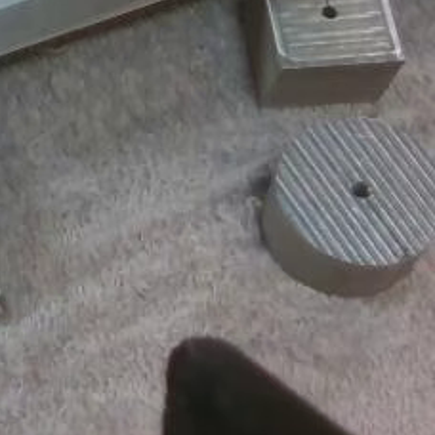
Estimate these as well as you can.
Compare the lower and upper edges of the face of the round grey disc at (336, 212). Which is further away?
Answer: Upper
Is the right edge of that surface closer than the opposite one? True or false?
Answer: False
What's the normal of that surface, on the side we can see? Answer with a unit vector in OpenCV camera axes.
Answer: [0.15, -0.35, -0.92]
